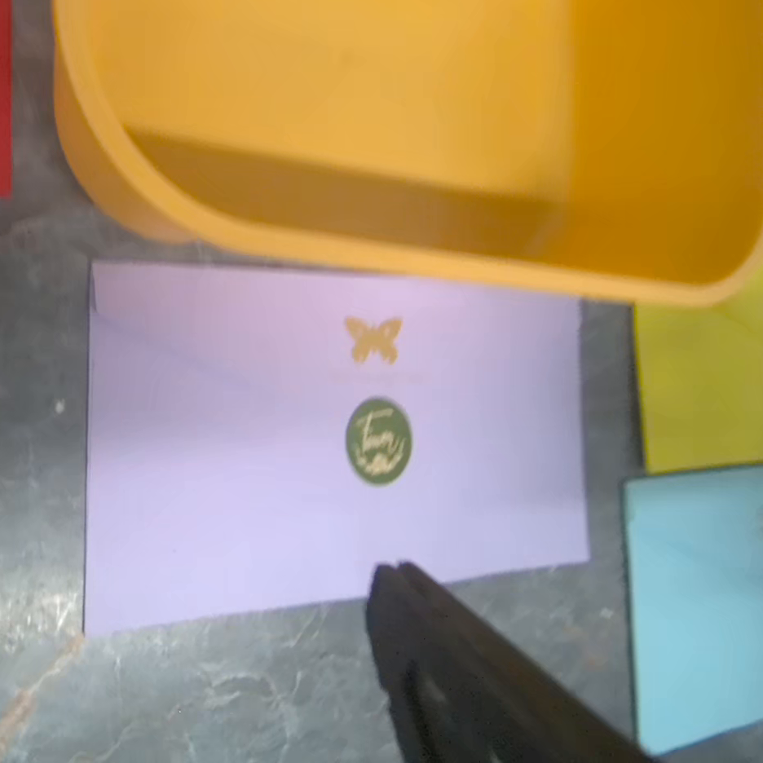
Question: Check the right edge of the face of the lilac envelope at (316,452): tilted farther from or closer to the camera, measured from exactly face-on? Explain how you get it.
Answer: Normal (right, down, forward): [0.68, 0.09, -0.73]
Result: farther

